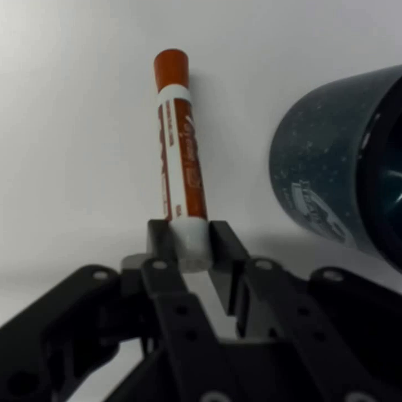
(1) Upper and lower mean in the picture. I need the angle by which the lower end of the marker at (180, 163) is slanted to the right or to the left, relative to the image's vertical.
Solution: right by 8°
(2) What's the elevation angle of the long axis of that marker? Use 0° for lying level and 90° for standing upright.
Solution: 35°
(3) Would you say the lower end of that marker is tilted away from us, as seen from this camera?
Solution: no
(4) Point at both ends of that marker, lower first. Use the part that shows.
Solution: (195, 271) and (164, 50)
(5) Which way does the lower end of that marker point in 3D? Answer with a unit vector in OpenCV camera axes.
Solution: (0.13, 0.87, -0.47)
